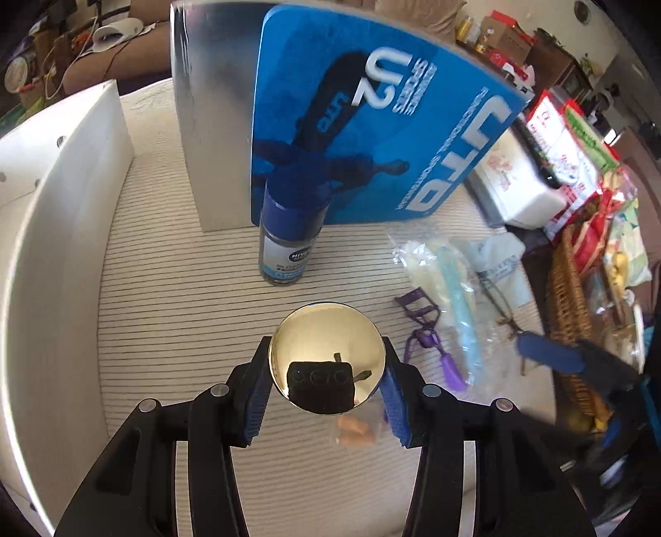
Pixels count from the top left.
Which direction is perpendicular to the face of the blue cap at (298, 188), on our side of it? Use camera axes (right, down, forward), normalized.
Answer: [0.27, -0.36, -0.89]
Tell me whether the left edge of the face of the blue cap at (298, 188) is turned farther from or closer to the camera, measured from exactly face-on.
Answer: Closer to the camera
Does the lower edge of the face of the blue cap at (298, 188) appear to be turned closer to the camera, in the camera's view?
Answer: Yes
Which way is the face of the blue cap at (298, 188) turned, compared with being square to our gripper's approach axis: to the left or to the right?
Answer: To the right
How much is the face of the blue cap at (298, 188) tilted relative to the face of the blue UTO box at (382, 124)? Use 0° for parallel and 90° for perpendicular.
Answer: 86 degrees
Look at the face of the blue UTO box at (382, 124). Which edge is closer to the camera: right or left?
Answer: The left edge
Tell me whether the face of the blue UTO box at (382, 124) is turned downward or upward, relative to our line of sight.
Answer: Downward
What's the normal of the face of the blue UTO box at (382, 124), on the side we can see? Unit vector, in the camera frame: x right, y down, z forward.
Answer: [0.23, 0.90, -0.37]
